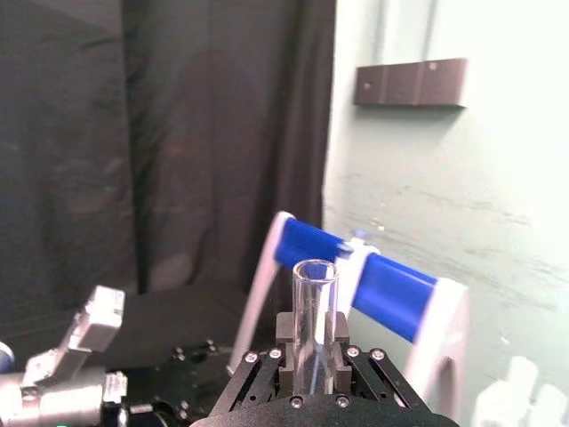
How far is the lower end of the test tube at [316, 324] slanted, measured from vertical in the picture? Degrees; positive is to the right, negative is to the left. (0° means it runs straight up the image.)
-3
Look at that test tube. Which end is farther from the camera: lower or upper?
Lower.
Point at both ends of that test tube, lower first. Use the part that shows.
[312, 395] and [319, 260]
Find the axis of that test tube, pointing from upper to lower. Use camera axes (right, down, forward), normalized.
(-0.03, 0.98, 0.17)
